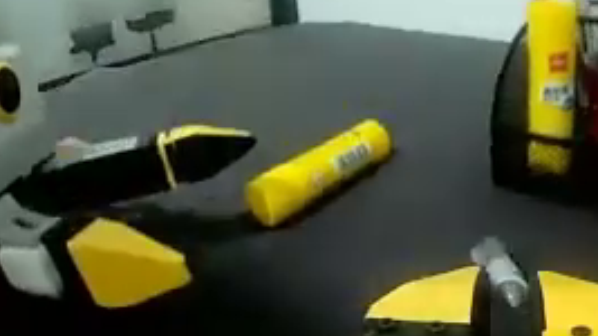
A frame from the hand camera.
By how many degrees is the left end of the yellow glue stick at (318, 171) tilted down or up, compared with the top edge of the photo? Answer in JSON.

{"direction": "down", "degrees": 30}

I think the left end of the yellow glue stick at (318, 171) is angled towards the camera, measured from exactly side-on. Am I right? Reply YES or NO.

YES

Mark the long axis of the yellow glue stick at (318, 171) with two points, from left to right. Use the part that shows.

(250, 210) and (387, 132)

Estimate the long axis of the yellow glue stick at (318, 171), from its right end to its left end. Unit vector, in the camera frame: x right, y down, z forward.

[-0.77, 0.42, -0.49]

